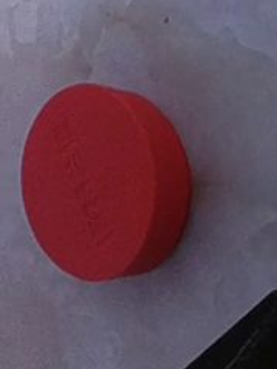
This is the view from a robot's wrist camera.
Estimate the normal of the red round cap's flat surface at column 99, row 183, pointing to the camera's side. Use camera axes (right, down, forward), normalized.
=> (-0.60, 0.01, -0.80)
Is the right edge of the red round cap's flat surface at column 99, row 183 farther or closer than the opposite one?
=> Closer.
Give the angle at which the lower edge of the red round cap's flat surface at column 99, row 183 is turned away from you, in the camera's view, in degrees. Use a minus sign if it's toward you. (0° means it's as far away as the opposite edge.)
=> 1
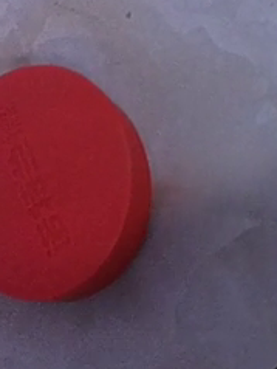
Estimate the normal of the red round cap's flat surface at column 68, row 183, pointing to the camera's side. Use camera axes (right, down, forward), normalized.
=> (-0.28, -0.15, -0.95)
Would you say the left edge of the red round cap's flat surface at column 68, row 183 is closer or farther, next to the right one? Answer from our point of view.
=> Farther.
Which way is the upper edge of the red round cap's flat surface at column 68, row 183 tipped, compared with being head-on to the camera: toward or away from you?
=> Away.
